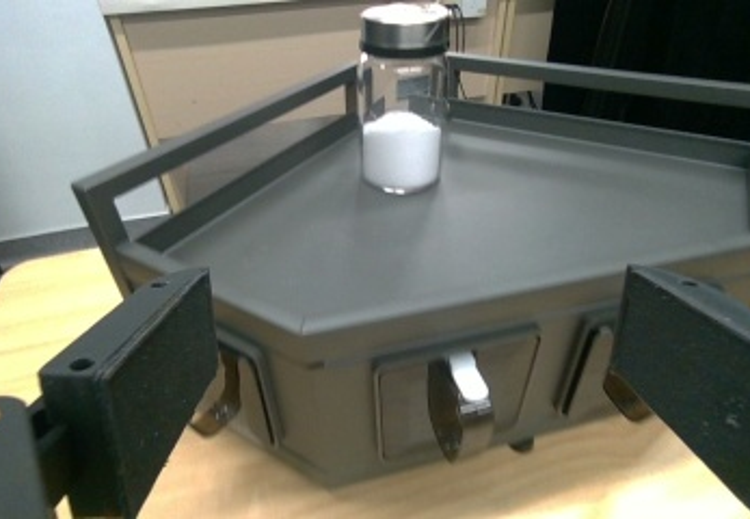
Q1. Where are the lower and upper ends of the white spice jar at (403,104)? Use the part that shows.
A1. (401,193) and (404,5)

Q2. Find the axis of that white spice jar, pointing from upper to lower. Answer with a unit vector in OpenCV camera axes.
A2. x=0.02, y=0.83, z=0.56

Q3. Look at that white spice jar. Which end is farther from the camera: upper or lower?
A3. The lower end.

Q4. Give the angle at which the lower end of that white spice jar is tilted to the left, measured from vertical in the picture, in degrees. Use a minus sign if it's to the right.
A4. 1

